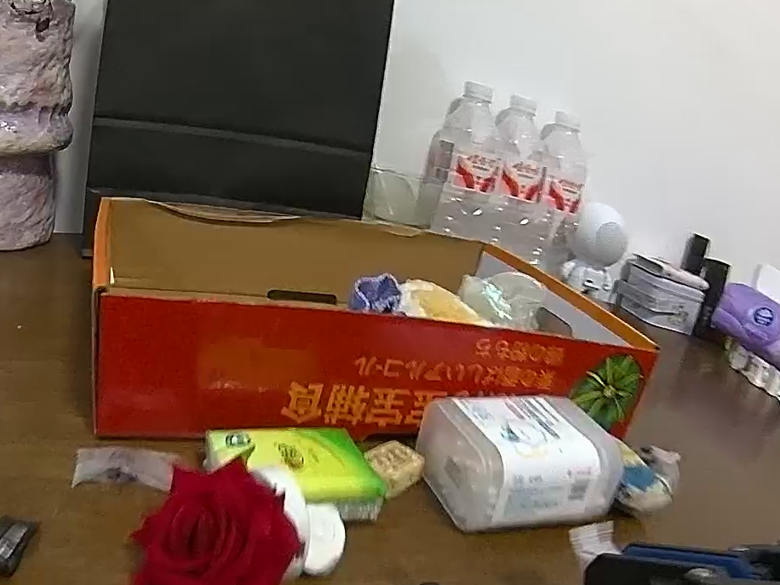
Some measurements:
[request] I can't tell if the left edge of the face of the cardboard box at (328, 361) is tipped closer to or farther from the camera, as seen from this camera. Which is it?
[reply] Closer.
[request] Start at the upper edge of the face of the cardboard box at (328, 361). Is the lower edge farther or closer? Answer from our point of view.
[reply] Farther.
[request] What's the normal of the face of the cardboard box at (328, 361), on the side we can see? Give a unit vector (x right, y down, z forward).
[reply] x=0.37, y=0.39, z=-0.84
